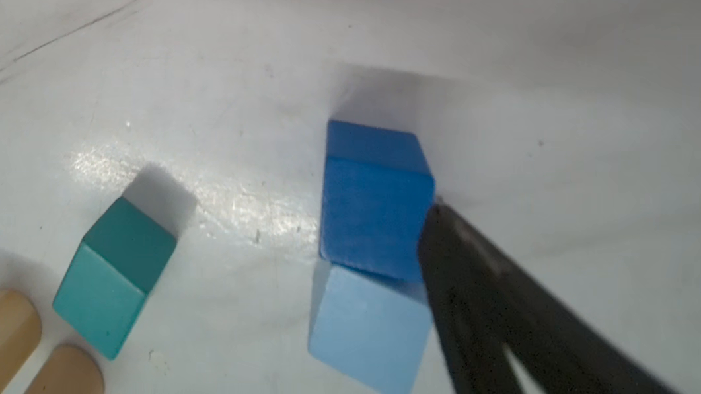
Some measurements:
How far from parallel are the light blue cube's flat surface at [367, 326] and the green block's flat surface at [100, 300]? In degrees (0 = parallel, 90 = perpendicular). 1°
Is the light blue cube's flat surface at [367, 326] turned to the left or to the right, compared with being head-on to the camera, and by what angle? left by 3°
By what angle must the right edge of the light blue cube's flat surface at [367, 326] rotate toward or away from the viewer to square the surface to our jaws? turn it away from the viewer by 19°
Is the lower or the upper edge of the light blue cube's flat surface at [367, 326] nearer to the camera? upper
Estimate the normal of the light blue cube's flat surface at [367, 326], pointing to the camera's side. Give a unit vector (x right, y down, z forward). [-0.03, 0.46, -0.89]
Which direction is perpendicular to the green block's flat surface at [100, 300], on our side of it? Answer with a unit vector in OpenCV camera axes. [-0.02, 0.46, -0.89]
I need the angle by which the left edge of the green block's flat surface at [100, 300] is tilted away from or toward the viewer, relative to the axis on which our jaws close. away by 18°
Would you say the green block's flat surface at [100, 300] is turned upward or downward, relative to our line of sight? down
